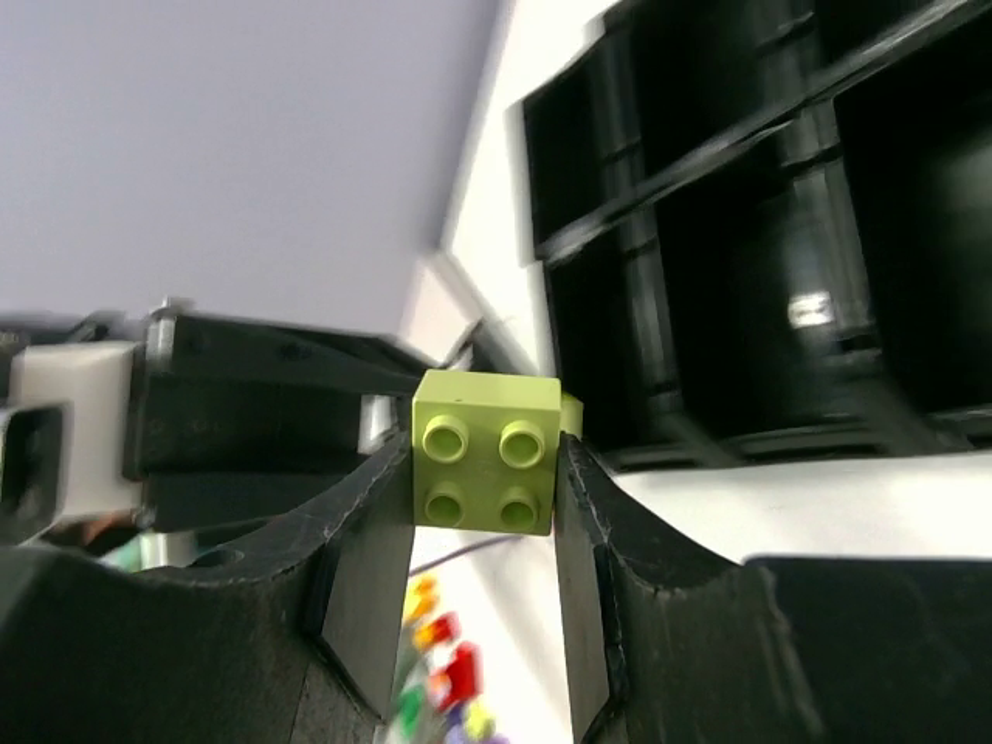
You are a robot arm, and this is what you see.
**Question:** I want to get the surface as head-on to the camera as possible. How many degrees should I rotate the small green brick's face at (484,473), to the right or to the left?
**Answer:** turn it 4° right

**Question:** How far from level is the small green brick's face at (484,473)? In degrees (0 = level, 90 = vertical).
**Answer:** 59°

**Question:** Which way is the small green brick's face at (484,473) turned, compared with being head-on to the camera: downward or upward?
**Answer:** down

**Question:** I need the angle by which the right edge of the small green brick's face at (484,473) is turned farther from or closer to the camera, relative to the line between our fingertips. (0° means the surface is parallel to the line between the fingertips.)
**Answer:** 1° closer

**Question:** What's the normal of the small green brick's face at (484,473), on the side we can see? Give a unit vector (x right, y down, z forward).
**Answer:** [-0.05, 0.22, -0.97]

